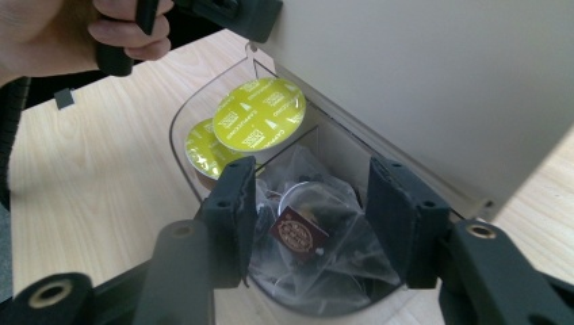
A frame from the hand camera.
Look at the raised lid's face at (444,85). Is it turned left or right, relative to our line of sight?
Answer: left
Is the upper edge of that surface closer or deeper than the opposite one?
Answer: closer
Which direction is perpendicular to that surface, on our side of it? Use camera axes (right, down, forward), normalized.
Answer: (-0.82, 0.38, -0.43)
